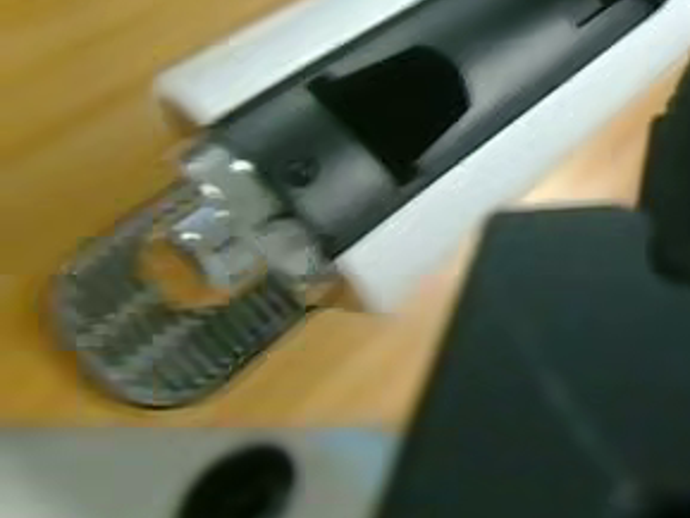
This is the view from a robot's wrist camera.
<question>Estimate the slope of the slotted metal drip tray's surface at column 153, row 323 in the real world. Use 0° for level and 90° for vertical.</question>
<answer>1 degree.</answer>
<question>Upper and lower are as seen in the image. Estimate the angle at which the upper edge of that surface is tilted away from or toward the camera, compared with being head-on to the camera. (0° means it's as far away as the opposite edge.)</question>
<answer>0 degrees.</answer>
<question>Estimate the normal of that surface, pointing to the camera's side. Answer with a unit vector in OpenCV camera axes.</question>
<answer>[0.15, -0.05, -0.99]</answer>
